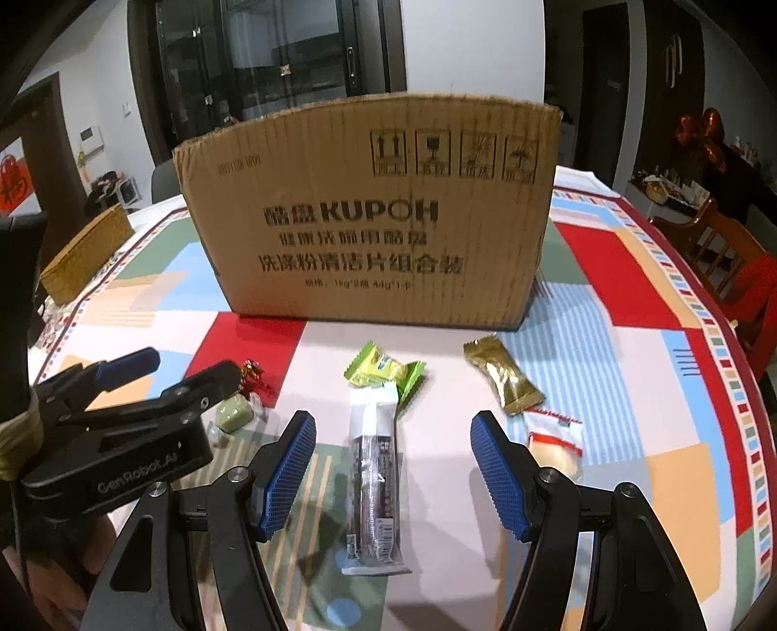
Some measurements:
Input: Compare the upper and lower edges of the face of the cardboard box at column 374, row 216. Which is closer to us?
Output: Upper
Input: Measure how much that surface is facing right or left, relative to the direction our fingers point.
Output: 10° left
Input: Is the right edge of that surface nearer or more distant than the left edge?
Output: Nearer
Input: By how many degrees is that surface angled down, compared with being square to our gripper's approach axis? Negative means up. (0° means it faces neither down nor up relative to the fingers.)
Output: 33
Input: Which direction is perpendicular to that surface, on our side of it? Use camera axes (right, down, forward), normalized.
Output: [-0.15, 0.69, -0.71]
